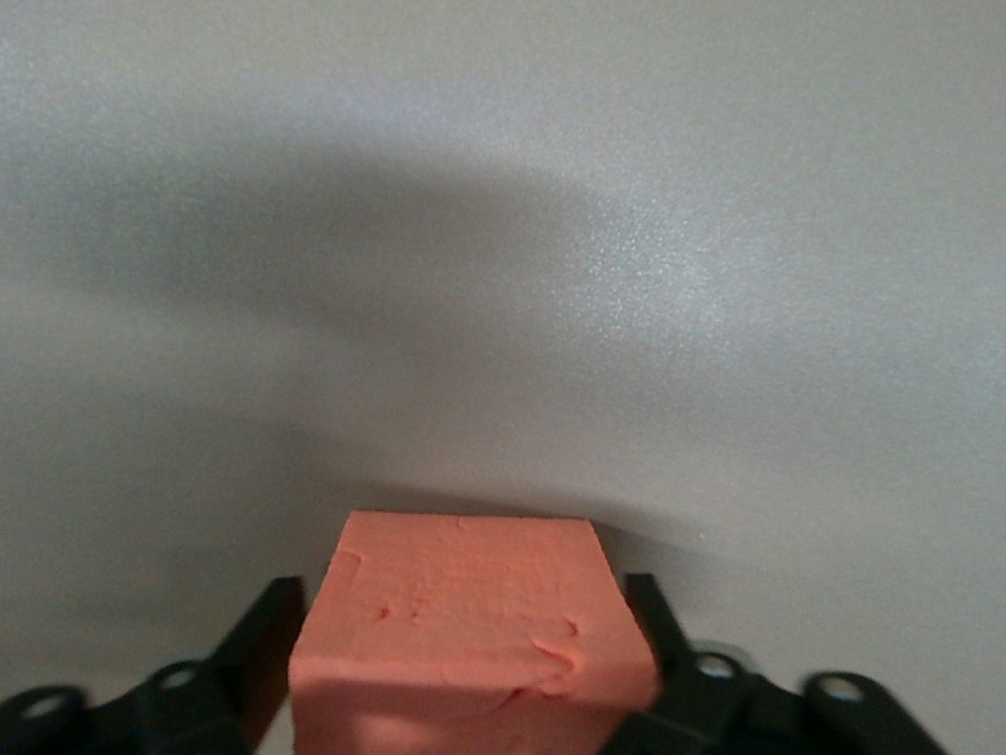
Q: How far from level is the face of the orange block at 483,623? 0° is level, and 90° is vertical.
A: 87 degrees.
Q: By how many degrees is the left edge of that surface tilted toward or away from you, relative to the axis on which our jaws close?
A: 4 degrees toward me.
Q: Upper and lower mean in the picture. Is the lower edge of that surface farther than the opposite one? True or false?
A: False.
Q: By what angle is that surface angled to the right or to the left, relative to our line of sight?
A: 4 degrees to the right.
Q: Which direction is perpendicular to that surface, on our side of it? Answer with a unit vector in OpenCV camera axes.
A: (0.05, -0.97, -0.25)
